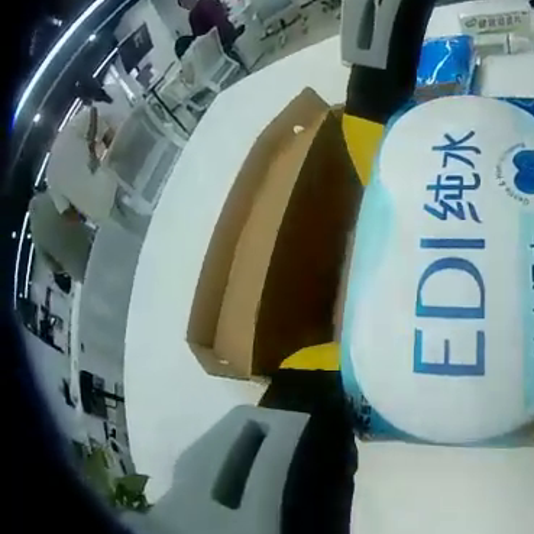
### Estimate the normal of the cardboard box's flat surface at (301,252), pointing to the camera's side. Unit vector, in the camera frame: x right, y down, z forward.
x=0.56, y=0.00, z=-0.83

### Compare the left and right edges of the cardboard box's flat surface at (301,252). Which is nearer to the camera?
Left.

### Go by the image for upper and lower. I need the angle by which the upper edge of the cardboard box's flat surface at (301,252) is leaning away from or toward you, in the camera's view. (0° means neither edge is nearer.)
3 deg away.

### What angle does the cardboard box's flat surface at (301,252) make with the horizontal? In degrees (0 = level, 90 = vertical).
83 deg.

